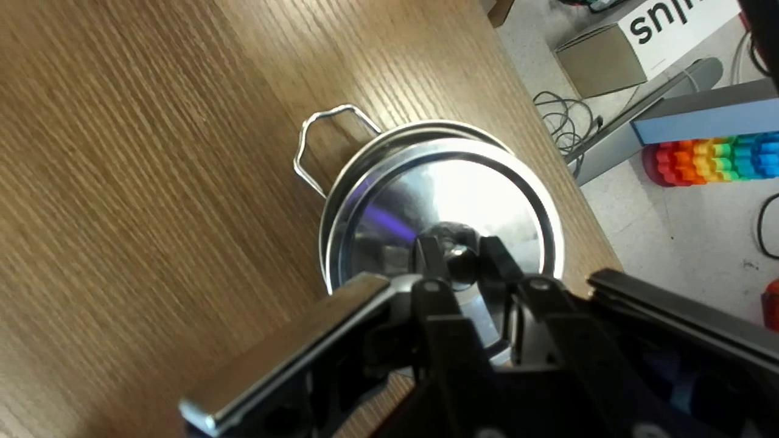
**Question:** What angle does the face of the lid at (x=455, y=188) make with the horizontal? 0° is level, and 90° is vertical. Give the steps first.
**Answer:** Normal (right, down, forward): x=0.10, y=0.22, z=-0.97
Up: x=0.24, y=0.09, z=-0.97
Result: 11 degrees

